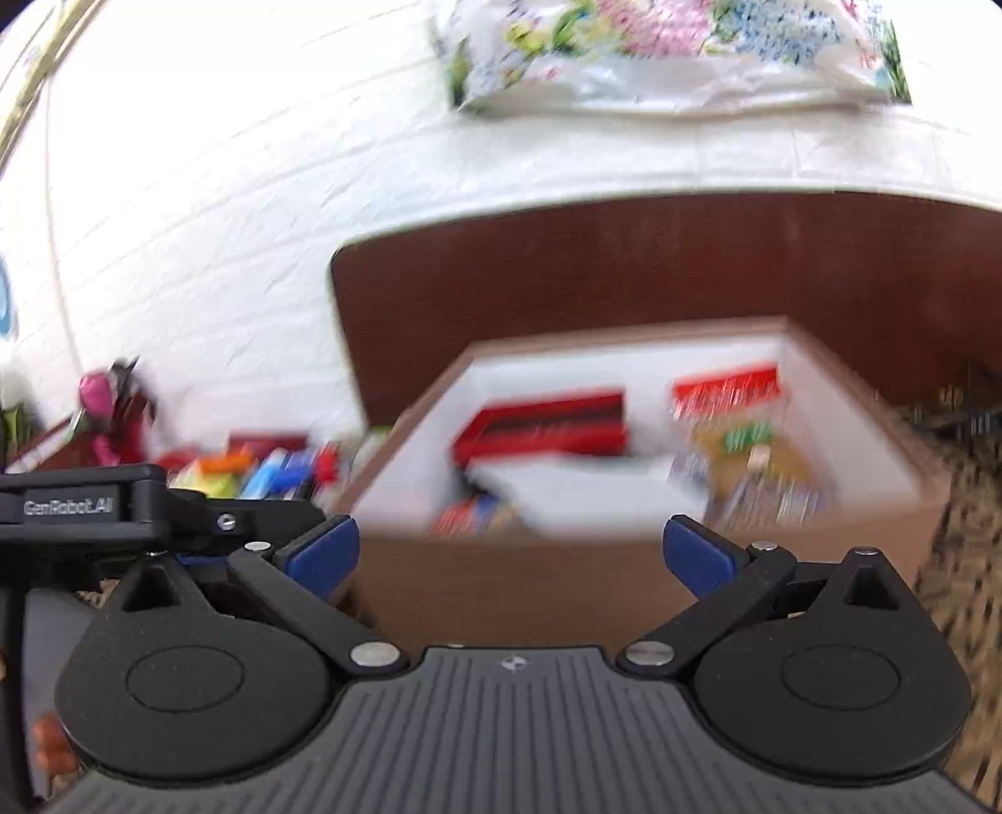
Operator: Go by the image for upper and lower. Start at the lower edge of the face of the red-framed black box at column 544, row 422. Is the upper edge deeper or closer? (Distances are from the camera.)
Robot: Deeper.
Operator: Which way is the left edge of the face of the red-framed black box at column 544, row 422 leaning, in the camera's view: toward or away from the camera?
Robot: Away from the camera.
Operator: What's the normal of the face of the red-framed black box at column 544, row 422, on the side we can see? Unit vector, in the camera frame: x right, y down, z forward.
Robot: x=-0.16, y=-0.92, z=-0.36
